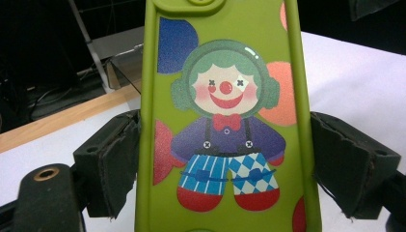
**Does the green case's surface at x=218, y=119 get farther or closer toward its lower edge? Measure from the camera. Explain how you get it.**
Normal (right, down, forward): [-0.02, -0.18, -0.98]
Result: Closer.

